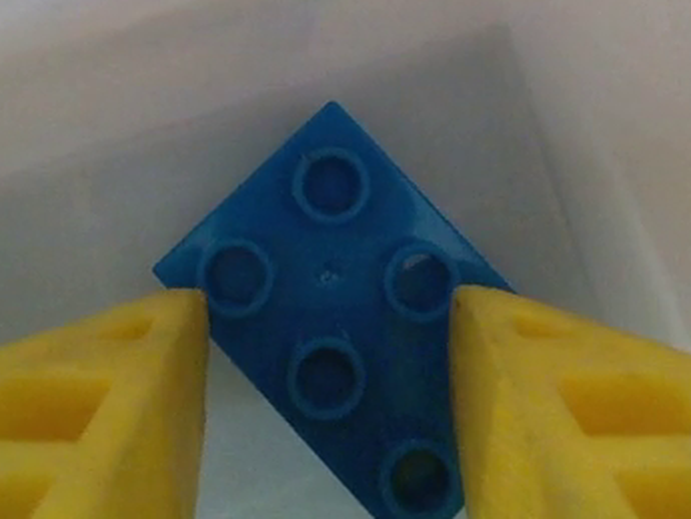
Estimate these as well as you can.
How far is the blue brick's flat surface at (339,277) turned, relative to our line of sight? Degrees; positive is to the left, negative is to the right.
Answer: -4
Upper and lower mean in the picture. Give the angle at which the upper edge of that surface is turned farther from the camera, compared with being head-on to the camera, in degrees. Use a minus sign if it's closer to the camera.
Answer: 0
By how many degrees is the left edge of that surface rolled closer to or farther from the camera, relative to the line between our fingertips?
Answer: Closer by 3°
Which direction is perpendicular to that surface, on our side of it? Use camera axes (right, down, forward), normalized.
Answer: [0.07, -0.02, -1.00]
